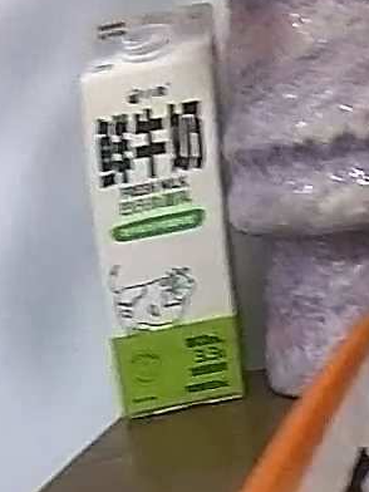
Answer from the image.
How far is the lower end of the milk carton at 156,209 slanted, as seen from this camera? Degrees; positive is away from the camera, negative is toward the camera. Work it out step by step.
Ends: lower 176,408; upper 150,11
Axis, upper to lower (right, down, forward): (0.12, 0.99, 0.08)
Result: 2
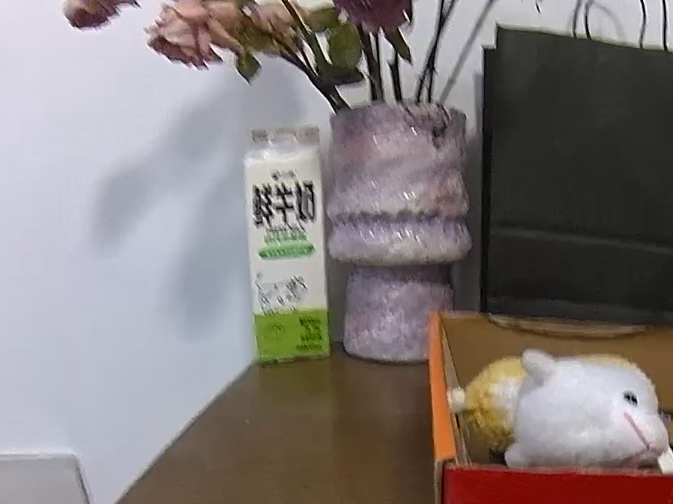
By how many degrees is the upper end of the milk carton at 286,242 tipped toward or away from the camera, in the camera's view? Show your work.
Ends: upper 281,127; lower 294,359
Axis, lower to upper (right, down, forward): (-0.06, -1.00, -0.07)
Result: 3° toward the camera
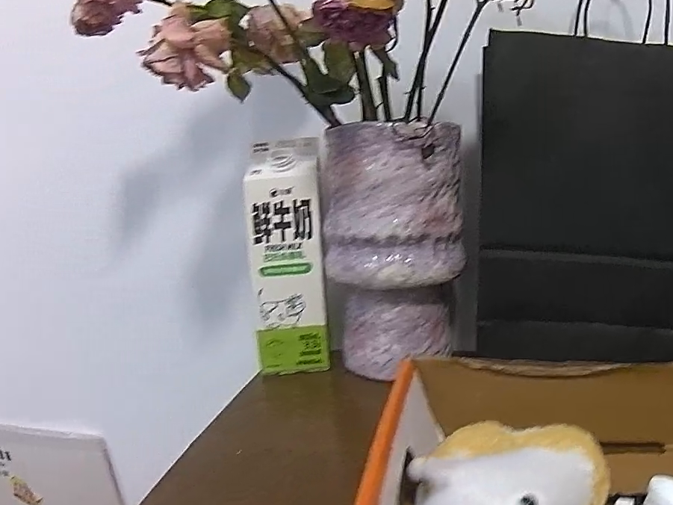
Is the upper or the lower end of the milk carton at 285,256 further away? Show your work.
Ends: lower 294,373; upper 282,140
Axis, upper to lower (right, down, forward): (0.04, 0.99, 0.14)
Result: the lower end
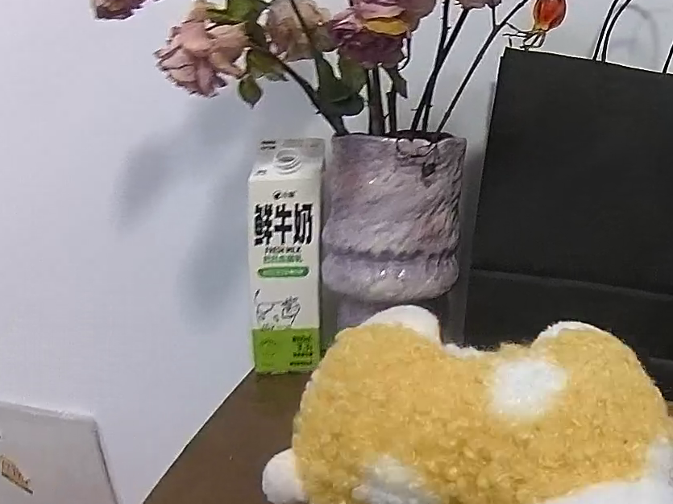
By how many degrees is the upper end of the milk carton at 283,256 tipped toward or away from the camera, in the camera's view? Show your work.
Ends: upper 286,139; lower 289,373
Axis, lower to upper (right, down, forward): (-0.01, -0.98, -0.20)
Result: 12° toward the camera
